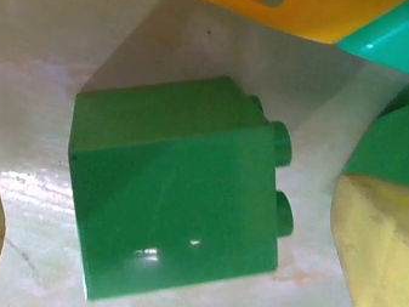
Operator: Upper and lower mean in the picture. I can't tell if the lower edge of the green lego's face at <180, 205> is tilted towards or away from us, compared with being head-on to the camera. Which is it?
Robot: Away.
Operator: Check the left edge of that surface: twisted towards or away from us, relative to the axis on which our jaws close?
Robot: Towards.
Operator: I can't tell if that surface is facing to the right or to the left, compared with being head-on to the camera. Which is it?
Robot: Right.
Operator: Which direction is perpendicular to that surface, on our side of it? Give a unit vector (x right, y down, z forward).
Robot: [0.22, 0.38, -0.90]
